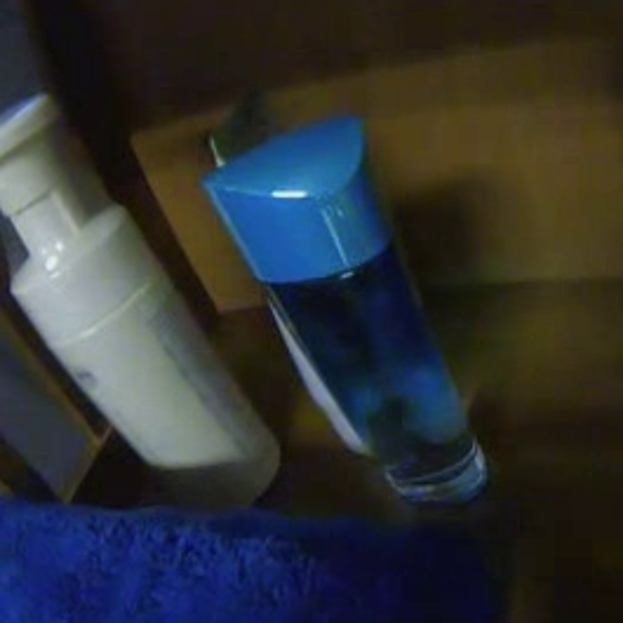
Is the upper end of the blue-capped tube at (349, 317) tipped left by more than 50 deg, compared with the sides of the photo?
Nope.

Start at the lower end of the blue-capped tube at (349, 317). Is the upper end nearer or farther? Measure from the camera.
Nearer.

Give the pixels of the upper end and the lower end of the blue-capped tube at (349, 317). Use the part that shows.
(261, 123) and (458, 507)

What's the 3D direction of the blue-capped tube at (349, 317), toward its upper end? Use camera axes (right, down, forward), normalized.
[-0.40, -0.75, -0.53]

